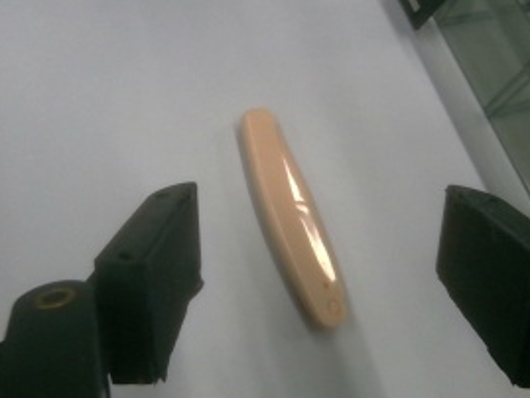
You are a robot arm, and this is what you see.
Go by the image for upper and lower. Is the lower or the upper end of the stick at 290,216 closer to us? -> Lower
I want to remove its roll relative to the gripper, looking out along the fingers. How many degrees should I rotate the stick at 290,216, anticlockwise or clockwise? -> Turn it 24° clockwise
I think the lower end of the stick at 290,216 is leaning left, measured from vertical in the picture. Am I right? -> No
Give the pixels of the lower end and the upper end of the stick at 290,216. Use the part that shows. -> 331,328 and 251,109
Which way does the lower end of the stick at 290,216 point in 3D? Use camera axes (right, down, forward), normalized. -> [0.32, 0.90, -0.28]
